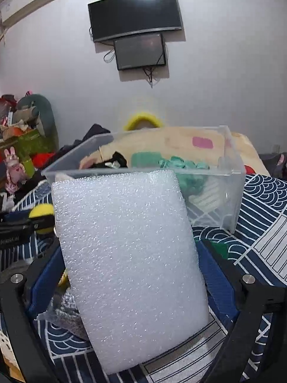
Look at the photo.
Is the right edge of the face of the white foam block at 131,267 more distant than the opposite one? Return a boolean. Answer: true
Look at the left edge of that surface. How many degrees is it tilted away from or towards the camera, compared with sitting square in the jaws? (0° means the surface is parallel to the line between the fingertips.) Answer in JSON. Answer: {"direction": "towards", "degrees": 13}
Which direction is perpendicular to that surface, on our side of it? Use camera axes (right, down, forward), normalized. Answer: x=0.28, y=-0.38, z=-0.88
